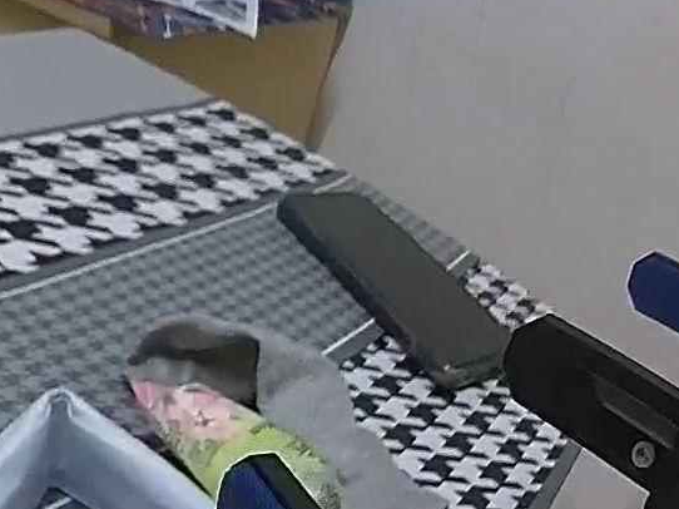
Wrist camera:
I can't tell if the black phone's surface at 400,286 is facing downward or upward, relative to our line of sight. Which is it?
upward
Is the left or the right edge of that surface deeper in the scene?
the right edge
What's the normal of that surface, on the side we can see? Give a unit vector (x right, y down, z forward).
x=0.36, y=-0.82, z=-0.45
